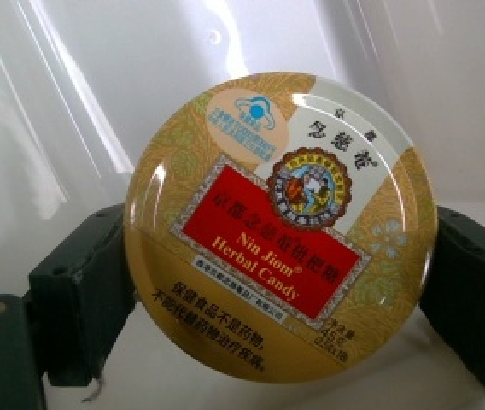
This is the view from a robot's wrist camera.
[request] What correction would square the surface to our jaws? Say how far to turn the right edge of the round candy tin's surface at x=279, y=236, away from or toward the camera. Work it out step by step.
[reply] Normal (right, down, forward): (0.00, 0.10, -0.99)
Line between the fingertips: (1.00, 0.01, 0.01)
Result: 0°
